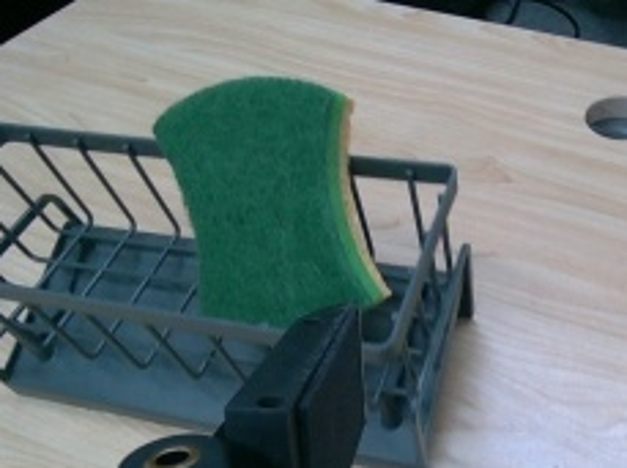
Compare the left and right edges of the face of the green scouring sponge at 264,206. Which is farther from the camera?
Left

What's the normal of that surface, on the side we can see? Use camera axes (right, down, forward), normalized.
[-0.42, 0.01, -0.91]

